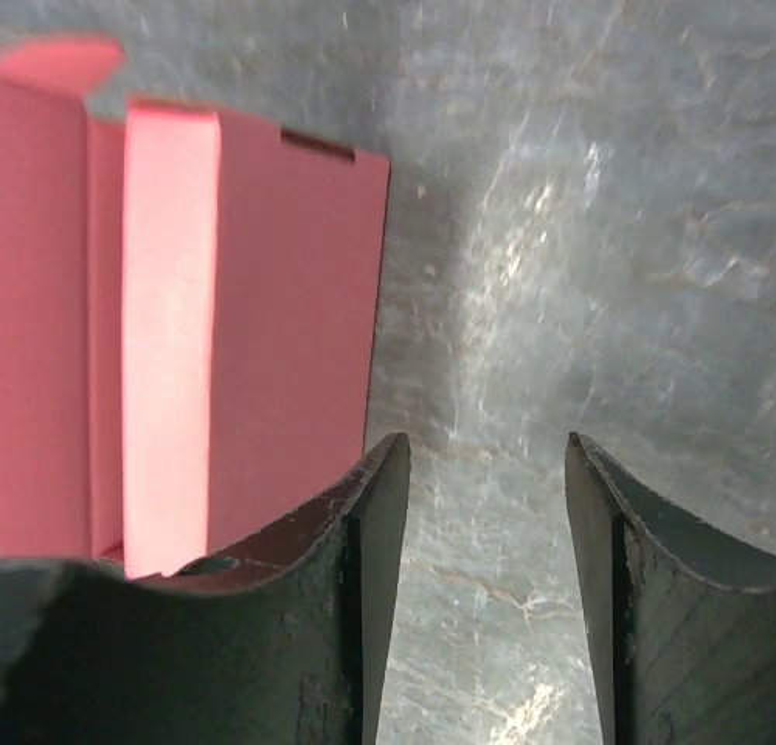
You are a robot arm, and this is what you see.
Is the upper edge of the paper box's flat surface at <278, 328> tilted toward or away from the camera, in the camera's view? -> toward the camera
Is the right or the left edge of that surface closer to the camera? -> the left edge
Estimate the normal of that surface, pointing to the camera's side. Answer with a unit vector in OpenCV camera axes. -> [0.87, 0.19, -0.45]
